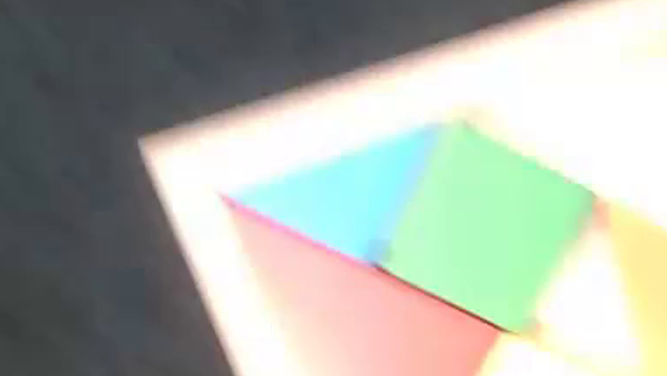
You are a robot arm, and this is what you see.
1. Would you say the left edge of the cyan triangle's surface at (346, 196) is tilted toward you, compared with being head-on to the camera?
no
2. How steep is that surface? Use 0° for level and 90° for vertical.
2 degrees
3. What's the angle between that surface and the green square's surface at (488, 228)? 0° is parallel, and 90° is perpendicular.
1 degree
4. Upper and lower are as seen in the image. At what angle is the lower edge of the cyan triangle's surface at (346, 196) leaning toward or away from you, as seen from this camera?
away from me by 3 degrees
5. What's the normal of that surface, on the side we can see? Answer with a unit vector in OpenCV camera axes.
x=-0.21, y=0.04, z=-0.98
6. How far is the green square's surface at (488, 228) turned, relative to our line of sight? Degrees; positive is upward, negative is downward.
-4
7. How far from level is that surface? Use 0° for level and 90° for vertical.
3 degrees
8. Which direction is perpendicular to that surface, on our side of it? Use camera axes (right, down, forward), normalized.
x=-0.19, y=0.02, z=-0.98
